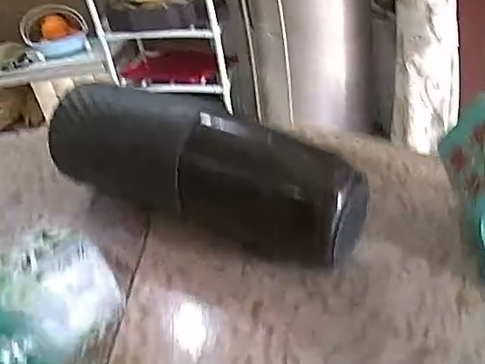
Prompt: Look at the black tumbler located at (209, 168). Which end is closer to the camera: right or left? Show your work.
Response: Ends: right (359, 237); left (50, 124)
Axis, left to right (right, down, forward): x=0.88, y=0.33, z=-0.35
Result: right

